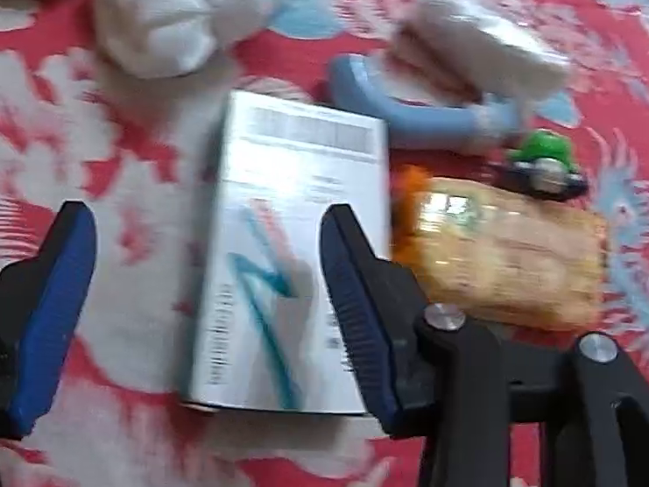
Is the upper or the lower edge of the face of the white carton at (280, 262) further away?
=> The upper edge.
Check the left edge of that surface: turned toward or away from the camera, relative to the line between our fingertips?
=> Toward the camera.
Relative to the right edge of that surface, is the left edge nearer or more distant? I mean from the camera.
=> Nearer.
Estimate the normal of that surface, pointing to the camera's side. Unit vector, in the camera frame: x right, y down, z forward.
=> [0.37, -0.27, -0.89]
